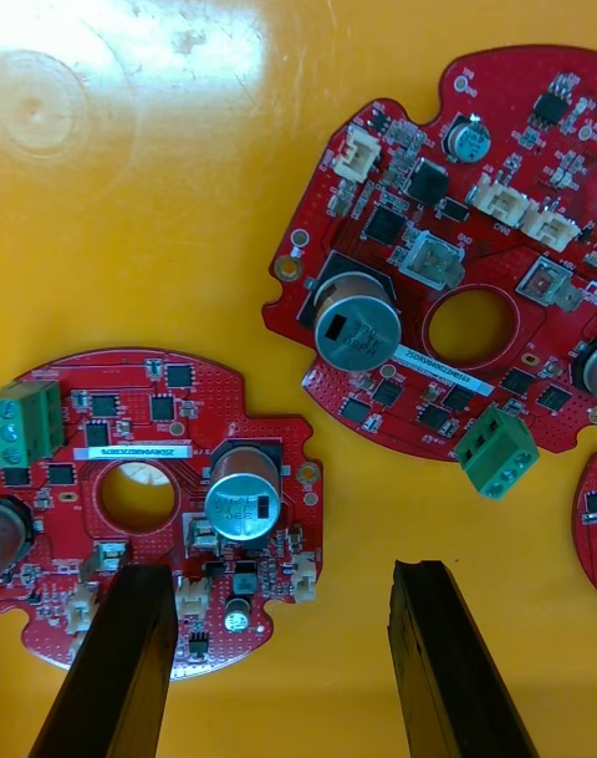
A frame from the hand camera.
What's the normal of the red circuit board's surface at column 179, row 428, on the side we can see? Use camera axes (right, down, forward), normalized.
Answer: [0.06, 0.25, -0.97]
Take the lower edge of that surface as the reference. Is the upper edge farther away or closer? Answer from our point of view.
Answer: Closer
